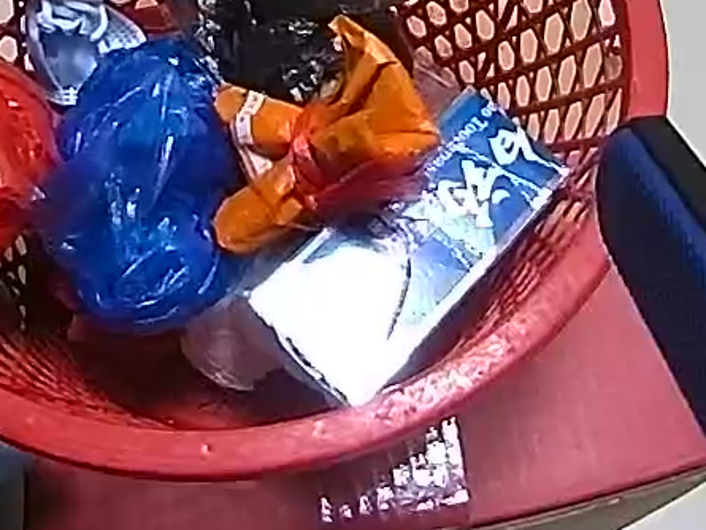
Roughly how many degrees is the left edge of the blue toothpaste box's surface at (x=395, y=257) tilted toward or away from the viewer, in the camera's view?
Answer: 8° toward the viewer
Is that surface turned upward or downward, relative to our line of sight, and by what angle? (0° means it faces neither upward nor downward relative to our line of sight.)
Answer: 20° upward
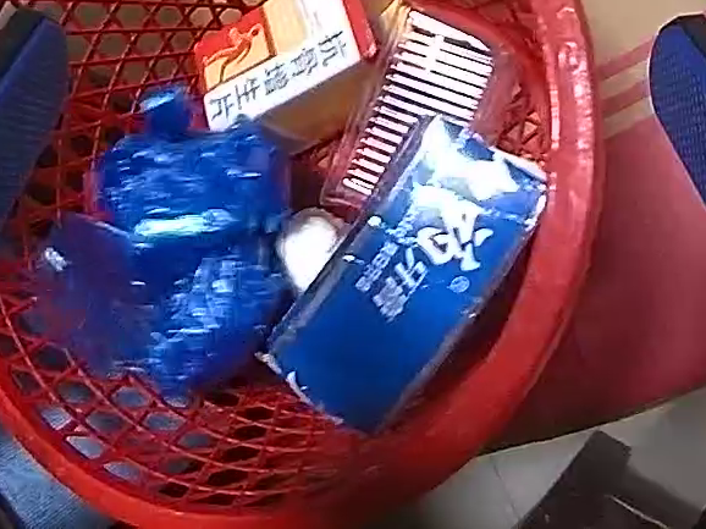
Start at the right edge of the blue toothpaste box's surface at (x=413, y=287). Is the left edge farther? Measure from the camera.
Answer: yes
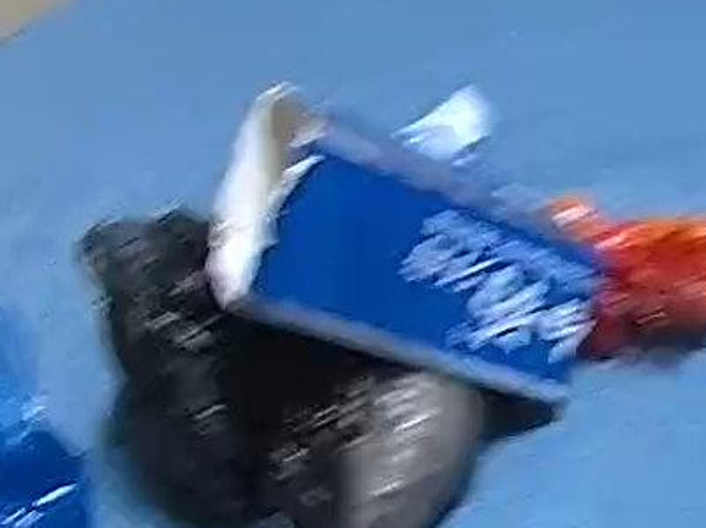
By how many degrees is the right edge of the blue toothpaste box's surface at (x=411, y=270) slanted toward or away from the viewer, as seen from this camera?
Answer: 29° away from the viewer
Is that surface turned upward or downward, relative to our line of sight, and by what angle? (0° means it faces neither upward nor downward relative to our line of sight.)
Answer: 6° downward
